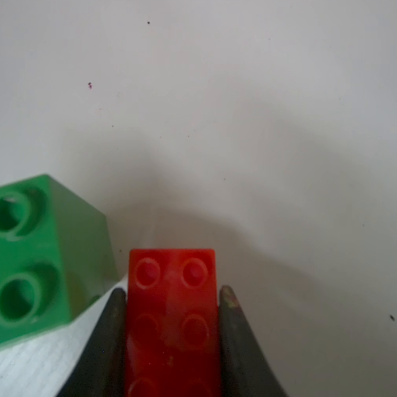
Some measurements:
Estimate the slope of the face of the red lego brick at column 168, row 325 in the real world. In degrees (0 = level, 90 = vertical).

8 deg

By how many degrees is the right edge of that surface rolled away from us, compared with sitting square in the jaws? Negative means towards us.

-3

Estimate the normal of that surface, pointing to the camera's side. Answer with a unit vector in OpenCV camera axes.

(0.06, -0.20, -0.98)

